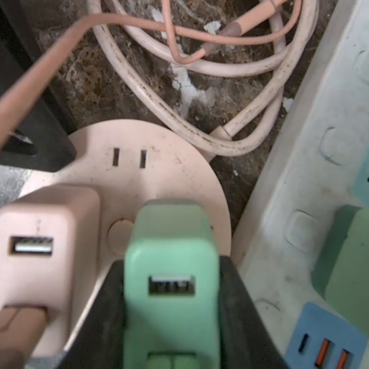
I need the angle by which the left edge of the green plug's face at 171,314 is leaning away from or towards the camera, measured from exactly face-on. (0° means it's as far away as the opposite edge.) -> Towards by 2°.
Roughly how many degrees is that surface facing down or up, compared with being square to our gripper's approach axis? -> Up by 37°.
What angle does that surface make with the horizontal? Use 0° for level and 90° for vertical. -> 5°.
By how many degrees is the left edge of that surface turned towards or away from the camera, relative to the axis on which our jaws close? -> Towards by 1°.
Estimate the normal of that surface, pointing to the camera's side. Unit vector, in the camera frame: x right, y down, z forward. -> (0.07, 0.06, -1.00)
